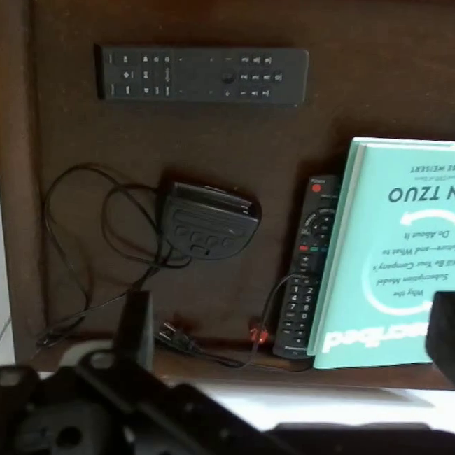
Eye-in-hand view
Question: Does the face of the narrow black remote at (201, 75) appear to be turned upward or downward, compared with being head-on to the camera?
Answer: down

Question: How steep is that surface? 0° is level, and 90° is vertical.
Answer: 4 deg

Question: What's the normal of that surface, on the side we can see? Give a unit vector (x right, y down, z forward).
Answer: x=0.03, y=0.43, z=-0.90

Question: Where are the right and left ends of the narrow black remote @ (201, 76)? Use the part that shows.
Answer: (306, 77) and (98, 74)

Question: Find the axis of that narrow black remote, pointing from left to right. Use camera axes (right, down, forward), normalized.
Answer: x=1.00, y=0.03, z=0.04

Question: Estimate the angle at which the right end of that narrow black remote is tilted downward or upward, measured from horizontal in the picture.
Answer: down by 1 deg

